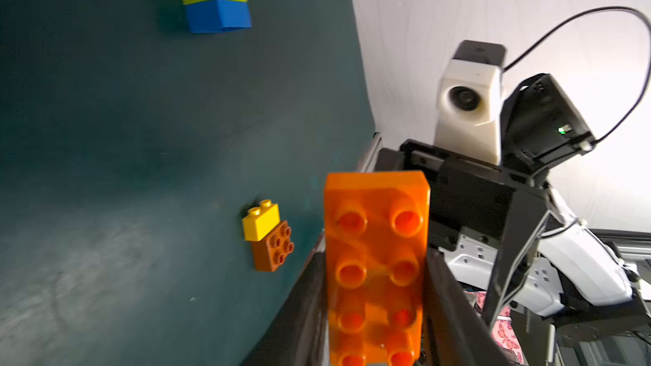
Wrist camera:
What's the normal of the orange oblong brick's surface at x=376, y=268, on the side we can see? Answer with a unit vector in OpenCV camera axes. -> (-0.11, 0.36, -0.92)
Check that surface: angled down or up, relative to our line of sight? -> Down.
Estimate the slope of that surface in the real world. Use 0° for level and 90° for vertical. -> 72°.
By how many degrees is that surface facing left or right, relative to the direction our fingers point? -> 4° right.
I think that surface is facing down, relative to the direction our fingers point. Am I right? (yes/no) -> No.
